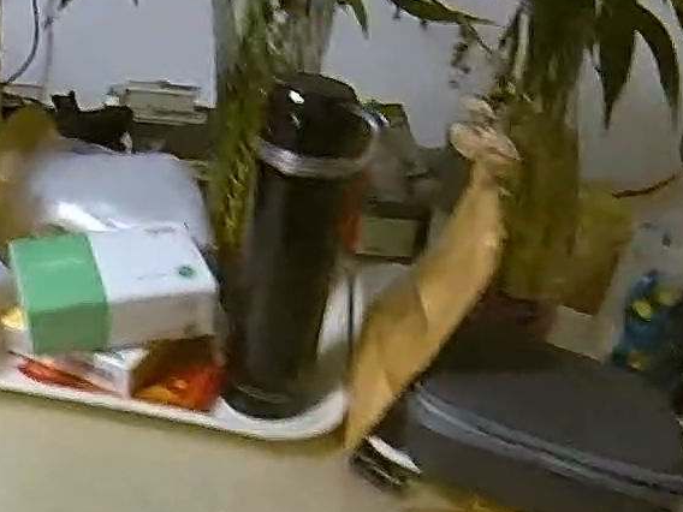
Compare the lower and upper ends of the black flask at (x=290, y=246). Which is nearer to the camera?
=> The upper end
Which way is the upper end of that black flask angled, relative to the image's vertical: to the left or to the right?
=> To the right
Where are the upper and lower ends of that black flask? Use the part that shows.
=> (x=325, y=76) and (x=249, y=417)
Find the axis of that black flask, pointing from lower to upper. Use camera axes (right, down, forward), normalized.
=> x=0.25, y=-0.86, z=-0.44
